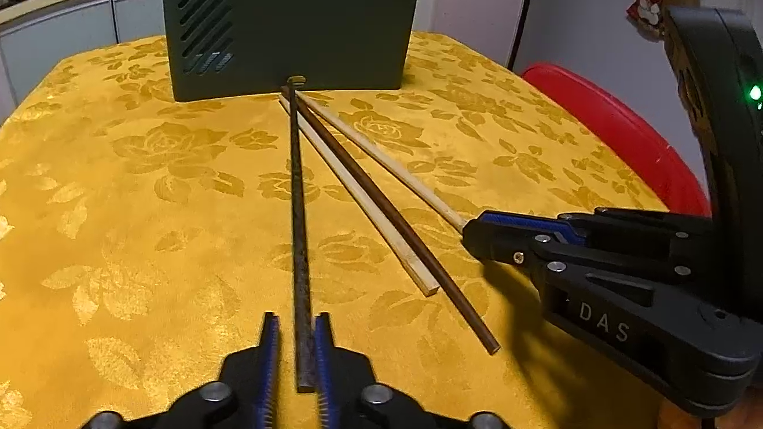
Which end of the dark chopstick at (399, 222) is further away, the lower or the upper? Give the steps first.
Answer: Ends: upper (291, 99); lower (496, 352)
Axis, lower to upper (right, down, forward): [-0.52, -0.64, 0.57]
Result: upper
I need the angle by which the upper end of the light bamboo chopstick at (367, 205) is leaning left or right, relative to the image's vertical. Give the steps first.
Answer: Ends: upper (296, 119); lower (434, 294)
Result: left by 38°
